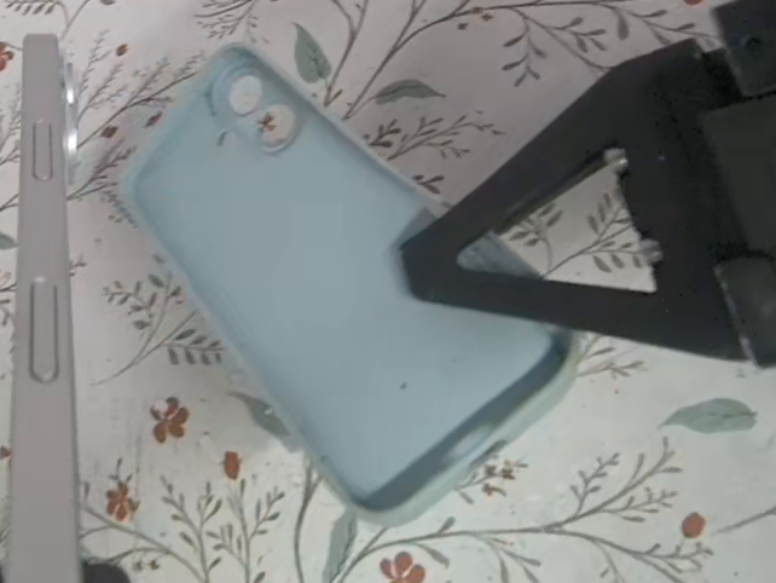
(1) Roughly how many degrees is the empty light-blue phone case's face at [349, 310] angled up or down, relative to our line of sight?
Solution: Up by 27°.
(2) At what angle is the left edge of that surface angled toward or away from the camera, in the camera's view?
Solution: Toward the camera by 5°.
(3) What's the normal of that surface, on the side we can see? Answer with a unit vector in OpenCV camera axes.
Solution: [0.11, -0.46, -0.88]
